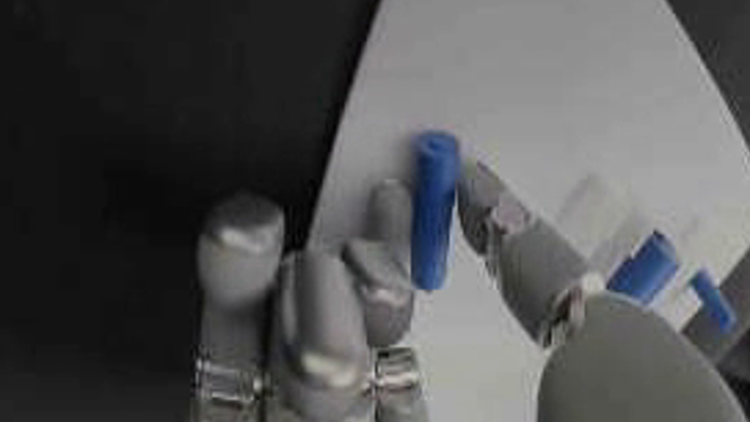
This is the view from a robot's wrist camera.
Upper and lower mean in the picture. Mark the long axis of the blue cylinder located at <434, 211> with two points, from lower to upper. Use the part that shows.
<428, 289> and <441, 132>
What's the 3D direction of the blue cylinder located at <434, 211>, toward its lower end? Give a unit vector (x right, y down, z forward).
[0.02, 0.81, 0.58]
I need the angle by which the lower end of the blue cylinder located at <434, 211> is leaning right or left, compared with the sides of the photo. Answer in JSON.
{"direction": "left", "degrees": 5}
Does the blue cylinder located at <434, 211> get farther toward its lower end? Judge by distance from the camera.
yes
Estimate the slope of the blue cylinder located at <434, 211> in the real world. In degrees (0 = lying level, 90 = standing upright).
1°
